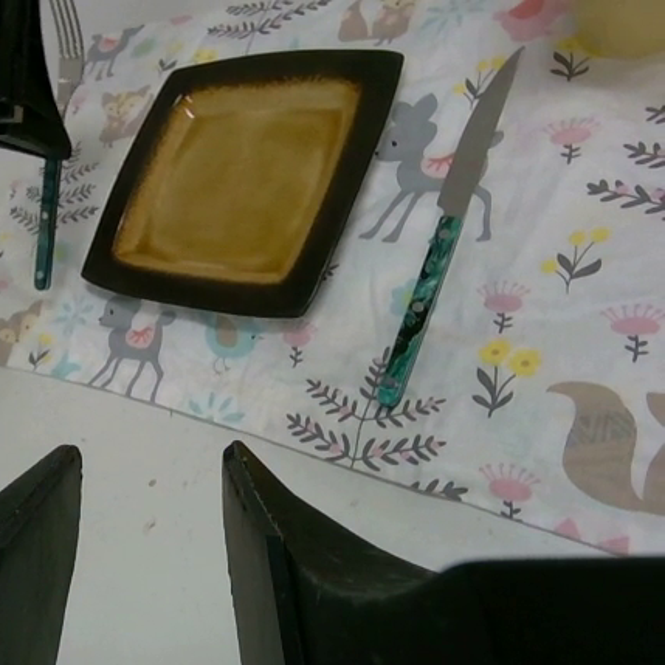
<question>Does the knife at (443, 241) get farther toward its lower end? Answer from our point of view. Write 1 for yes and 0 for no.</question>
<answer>0</answer>
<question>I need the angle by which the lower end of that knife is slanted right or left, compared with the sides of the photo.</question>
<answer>left by 19 degrees</answer>
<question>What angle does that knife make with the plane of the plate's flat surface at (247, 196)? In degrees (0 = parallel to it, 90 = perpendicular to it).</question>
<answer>1 degree</answer>
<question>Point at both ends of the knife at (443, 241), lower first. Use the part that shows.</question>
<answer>(386, 406) and (509, 45)</answer>
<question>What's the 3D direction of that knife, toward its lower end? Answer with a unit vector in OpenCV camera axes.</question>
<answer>(-0.32, 0.89, -0.32)</answer>
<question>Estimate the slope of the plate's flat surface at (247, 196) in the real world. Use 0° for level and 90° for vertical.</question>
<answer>0 degrees</answer>
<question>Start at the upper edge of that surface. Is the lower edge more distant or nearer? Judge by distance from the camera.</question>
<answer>nearer</answer>
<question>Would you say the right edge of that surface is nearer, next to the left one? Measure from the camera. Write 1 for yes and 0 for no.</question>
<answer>1</answer>
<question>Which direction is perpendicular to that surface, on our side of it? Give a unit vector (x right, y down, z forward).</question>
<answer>(-0.30, -0.40, -0.87)</answer>
